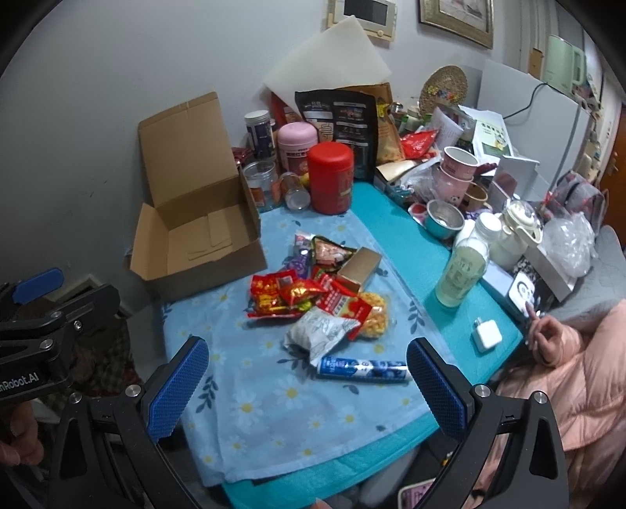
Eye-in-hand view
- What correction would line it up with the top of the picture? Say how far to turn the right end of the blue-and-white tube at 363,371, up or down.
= Turn it 4° up
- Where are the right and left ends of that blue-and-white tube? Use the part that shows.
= 411,373 and 314,366
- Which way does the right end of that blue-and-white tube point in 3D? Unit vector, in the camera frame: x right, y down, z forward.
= x=0.99, y=0.07, z=-0.14
